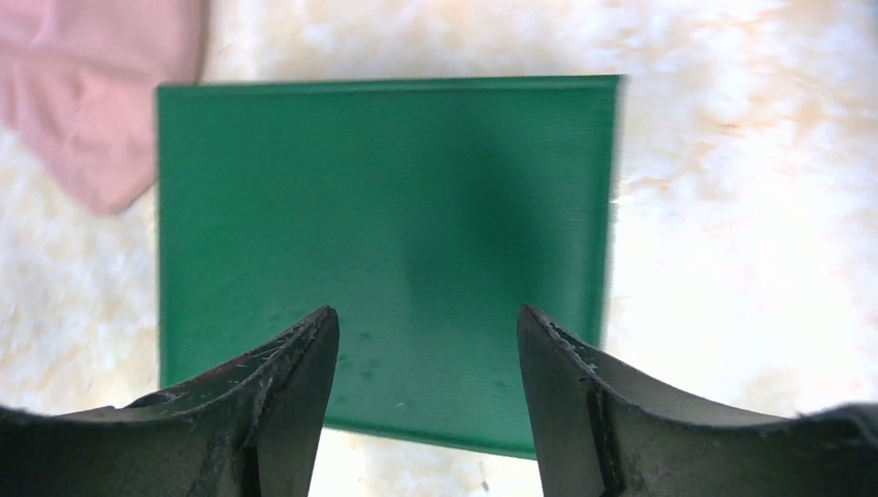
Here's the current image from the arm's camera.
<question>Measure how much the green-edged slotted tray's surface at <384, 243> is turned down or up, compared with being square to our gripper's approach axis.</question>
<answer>Up by 44°</answer>
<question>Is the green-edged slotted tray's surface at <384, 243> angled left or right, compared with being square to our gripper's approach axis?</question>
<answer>Left</answer>
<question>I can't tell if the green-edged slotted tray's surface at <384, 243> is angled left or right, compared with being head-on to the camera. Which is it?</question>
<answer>Left</answer>
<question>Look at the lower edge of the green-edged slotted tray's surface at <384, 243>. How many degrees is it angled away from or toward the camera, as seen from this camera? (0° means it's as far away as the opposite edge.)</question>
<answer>Away from the camera by 5°</answer>
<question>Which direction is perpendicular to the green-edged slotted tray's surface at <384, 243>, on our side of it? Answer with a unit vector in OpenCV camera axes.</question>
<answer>(-0.22, 0.09, -0.97)</answer>
